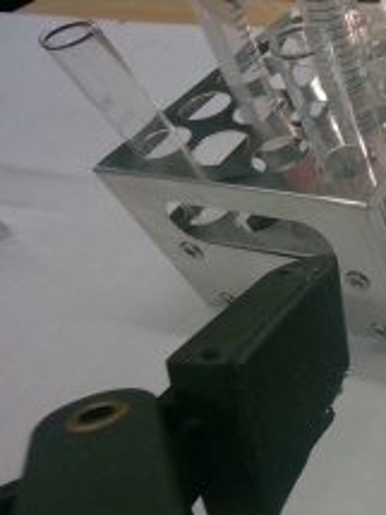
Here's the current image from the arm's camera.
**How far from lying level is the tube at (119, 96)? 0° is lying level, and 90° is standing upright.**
84°

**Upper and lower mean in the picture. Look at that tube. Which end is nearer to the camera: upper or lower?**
The upper end

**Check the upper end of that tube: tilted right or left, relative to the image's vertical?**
Left

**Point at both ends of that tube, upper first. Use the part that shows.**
(61, 26) and (167, 156)

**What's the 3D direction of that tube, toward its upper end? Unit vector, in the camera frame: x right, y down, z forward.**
x=-0.49, y=-0.60, z=-0.64

